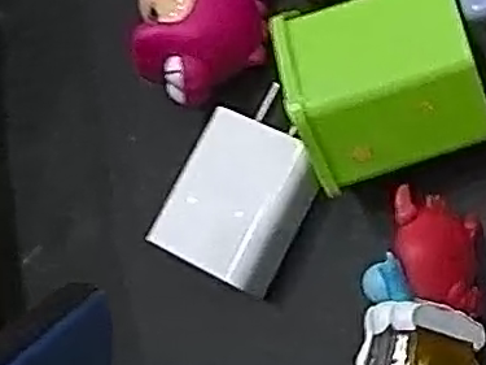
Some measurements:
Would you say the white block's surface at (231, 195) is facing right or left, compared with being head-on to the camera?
left
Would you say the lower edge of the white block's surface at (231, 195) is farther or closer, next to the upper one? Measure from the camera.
closer
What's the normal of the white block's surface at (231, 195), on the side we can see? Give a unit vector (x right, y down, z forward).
x=-0.39, y=-0.32, z=-0.86
